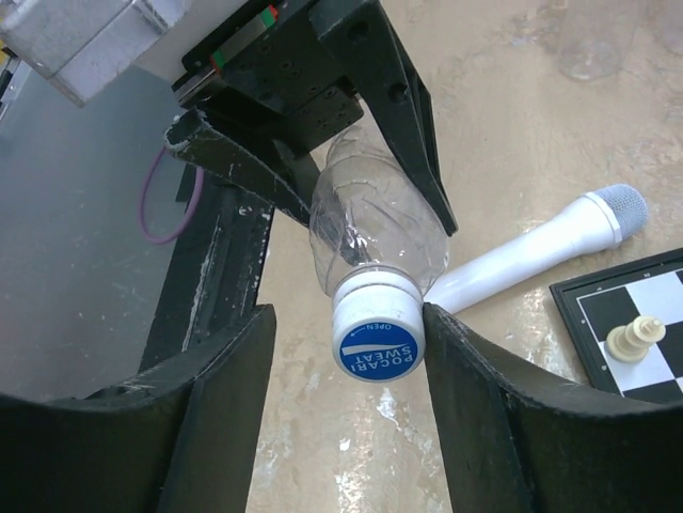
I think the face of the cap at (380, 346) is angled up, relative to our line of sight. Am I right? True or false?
false

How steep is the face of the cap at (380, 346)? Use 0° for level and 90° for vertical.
48°

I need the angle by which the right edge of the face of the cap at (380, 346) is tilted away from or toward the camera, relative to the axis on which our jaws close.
5° toward the camera

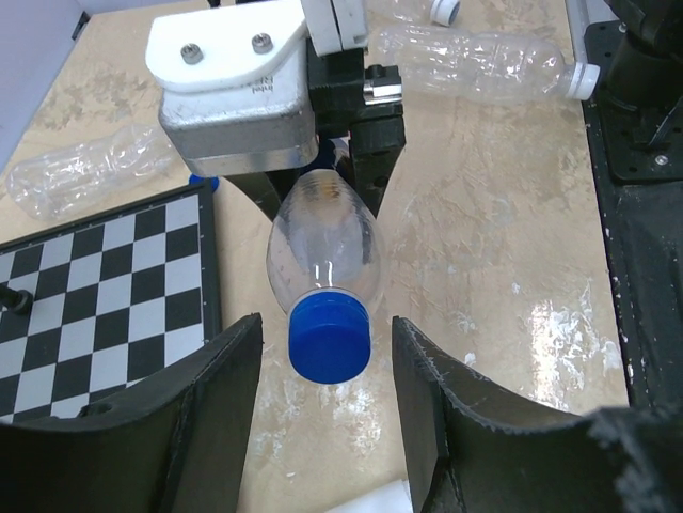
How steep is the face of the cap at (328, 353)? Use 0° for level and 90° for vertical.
52°

